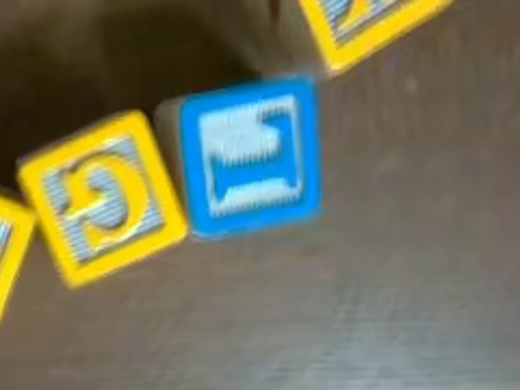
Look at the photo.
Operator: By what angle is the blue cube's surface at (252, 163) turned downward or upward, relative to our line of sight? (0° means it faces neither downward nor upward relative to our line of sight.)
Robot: Downward by 4 degrees.
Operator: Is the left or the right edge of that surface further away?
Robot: The right edge.
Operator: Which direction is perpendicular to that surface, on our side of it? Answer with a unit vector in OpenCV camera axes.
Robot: [0.34, 0.11, -0.93]
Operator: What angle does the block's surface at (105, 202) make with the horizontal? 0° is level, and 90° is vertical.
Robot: 0 degrees.
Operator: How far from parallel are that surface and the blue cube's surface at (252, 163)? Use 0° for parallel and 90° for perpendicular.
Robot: 1 degree.
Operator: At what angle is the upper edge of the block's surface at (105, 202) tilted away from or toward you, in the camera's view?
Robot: Toward me by 7 degrees.
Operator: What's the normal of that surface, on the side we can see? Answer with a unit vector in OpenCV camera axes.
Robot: [0.32, 0.12, -0.94]
